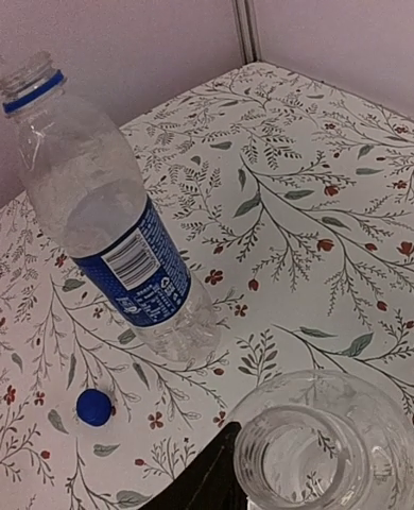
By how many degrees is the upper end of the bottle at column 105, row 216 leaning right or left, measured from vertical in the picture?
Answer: 32 degrees left.
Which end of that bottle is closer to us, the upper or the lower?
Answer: The upper end.
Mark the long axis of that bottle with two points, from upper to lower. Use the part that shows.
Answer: column 25, row 61 and column 206, row 356
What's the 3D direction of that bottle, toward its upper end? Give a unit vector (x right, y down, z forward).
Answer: x=-0.35, y=-0.67, z=-0.65
